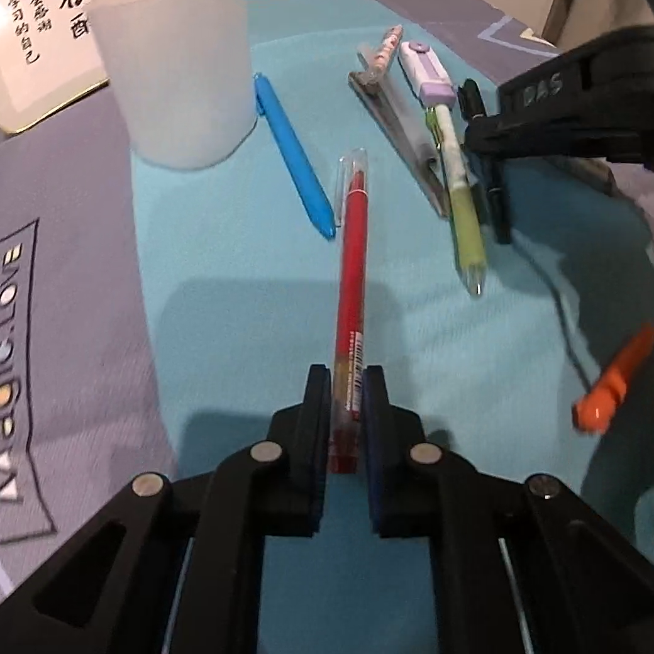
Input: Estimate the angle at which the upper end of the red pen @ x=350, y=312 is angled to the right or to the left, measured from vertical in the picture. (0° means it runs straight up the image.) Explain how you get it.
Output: Ends: upper x=357, y=149; lower x=343, y=473
Result: to the right by 3°
